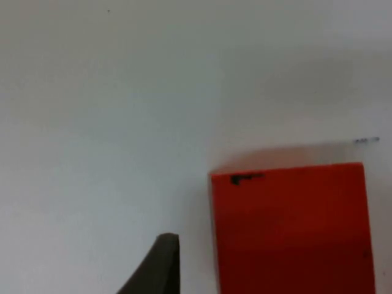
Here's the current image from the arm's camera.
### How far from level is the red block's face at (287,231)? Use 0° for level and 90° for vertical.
1 degree

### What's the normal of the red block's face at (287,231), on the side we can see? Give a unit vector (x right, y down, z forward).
x=0.04, y=-0.07, z=-1.00

